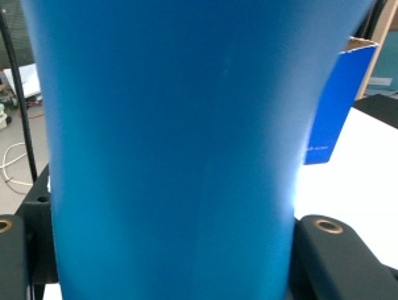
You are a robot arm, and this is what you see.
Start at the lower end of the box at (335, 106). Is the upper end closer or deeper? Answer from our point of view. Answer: closer
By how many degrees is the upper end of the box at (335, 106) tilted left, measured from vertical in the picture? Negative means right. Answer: -21
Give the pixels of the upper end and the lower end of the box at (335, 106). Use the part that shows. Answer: (361, 39) and (312, 165)
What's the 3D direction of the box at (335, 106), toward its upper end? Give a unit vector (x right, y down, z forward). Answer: (0.09, -0.85, -0.52)
